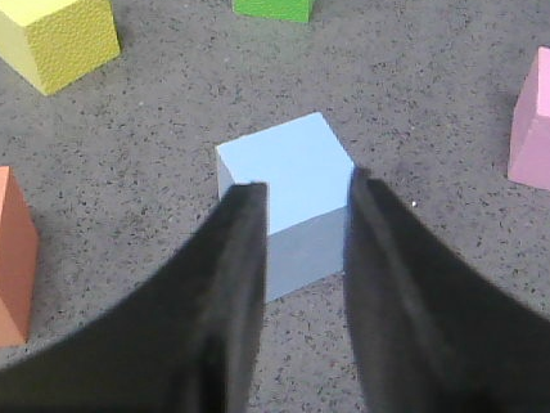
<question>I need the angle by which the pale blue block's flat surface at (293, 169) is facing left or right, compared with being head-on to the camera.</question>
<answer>right by 2 degrees</answer>
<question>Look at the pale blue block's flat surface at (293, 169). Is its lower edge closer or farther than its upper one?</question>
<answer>closer</answer>
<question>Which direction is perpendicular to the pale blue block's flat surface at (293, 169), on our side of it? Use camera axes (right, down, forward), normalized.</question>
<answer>x=0.01, y=-0.57, z=-0.82</answer>
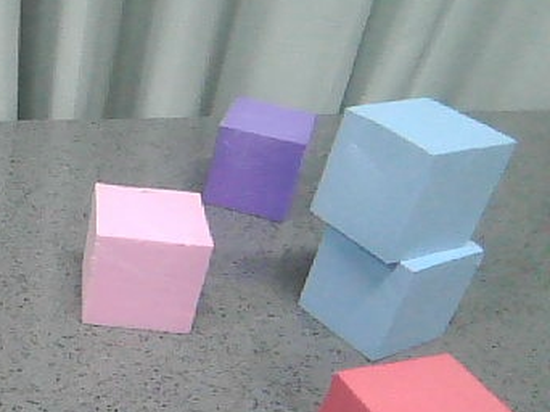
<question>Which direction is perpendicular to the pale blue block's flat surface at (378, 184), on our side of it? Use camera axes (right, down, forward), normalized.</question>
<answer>x=-0.73, y=0.12, z=-0.68</answer>
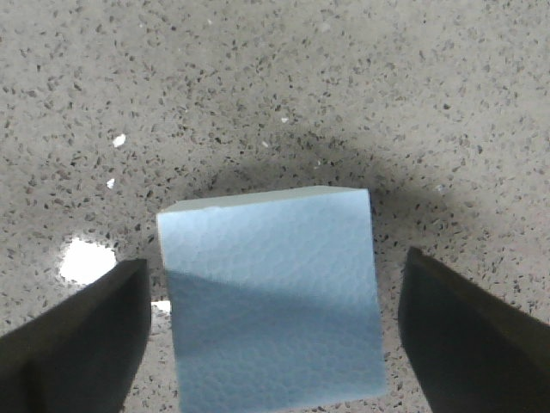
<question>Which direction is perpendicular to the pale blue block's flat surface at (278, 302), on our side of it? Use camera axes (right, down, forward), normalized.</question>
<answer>x=0.12, y=0.05, z=-0.99</answer>
